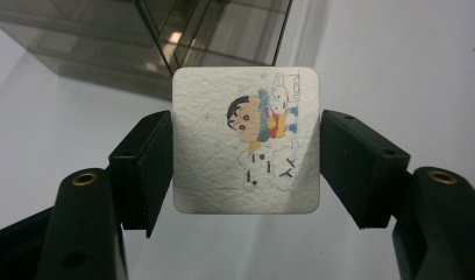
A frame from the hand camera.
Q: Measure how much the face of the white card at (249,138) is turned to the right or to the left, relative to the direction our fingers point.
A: 3° to the left
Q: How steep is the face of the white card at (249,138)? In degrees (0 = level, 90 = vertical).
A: 22°
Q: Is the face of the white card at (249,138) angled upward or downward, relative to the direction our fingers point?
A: upward
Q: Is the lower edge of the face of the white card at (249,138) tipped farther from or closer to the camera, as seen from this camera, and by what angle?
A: 0°
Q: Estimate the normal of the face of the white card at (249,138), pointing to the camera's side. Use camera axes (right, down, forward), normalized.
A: (-0.02, 0.01, -1.00)
